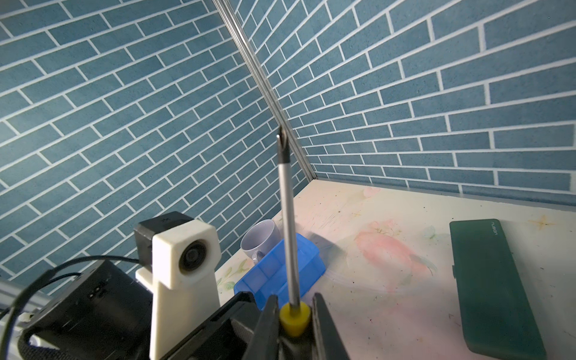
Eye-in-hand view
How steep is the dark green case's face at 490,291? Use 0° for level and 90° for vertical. 2°
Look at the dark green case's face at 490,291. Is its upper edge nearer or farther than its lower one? Farther
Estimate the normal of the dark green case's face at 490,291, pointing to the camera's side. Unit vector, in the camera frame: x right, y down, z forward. [-0.48, -0.79, -0.37]
